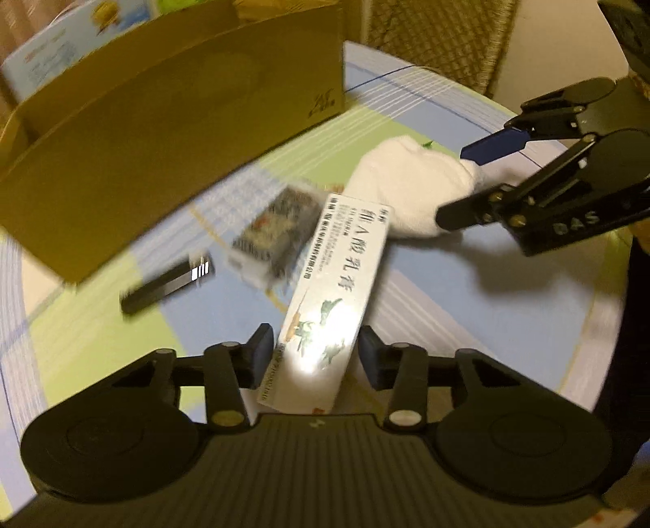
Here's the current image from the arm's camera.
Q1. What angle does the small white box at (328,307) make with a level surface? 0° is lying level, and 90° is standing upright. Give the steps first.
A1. Ends: upper (364,198); lower (290,415)
Axis, lower to upper (right, down, forward): [0.31, -0.87, 0.37]
Up: [-0.04, -0.49, -0.87]
Result: 6 deg

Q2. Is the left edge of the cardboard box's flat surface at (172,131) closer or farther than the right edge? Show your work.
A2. Normal (right, down, forward): [0.66, 0.66, -0.35]
Result: Closer

